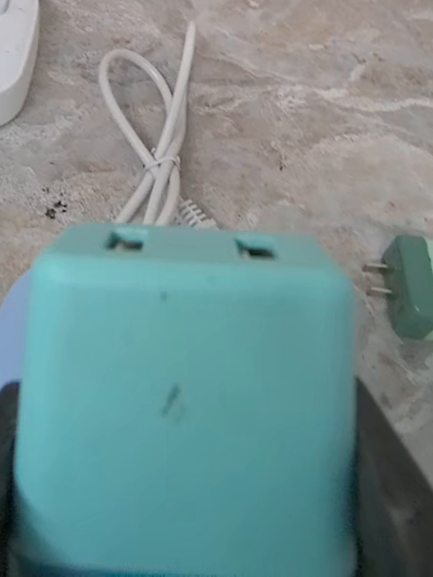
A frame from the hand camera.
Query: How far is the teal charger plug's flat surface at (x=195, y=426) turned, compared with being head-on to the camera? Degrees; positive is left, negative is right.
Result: -2
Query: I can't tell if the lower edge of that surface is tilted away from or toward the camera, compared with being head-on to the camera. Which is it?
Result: Away.
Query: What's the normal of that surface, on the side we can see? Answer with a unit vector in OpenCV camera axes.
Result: [0.06, 0.20, -0.98]
